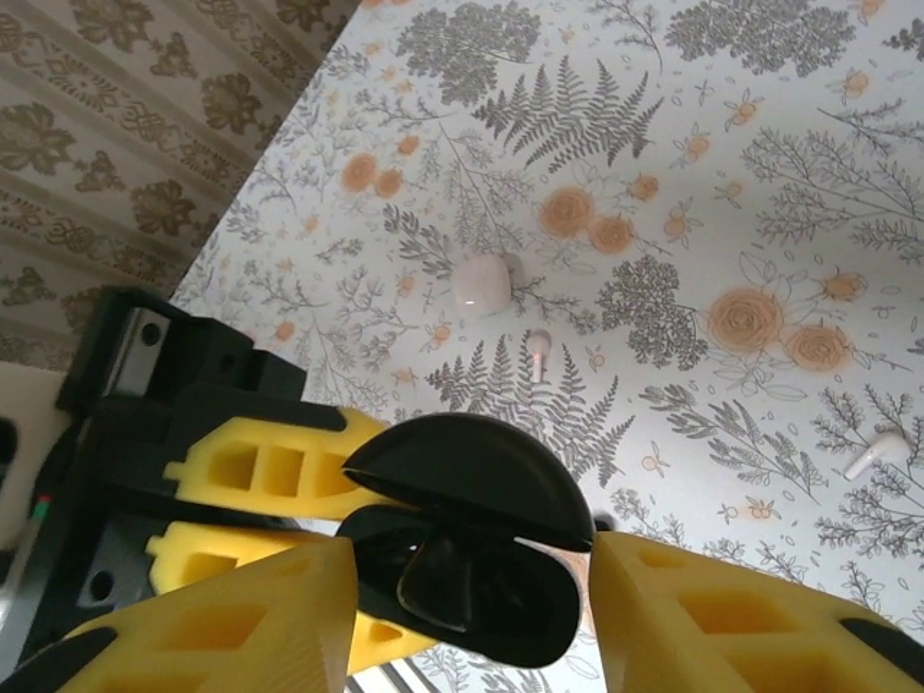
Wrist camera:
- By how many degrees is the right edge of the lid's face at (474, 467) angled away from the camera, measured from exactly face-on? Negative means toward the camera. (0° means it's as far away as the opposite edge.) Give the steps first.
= Normal (right, down, forward): [-0.14, -0.54, -0.83]
Result: -7
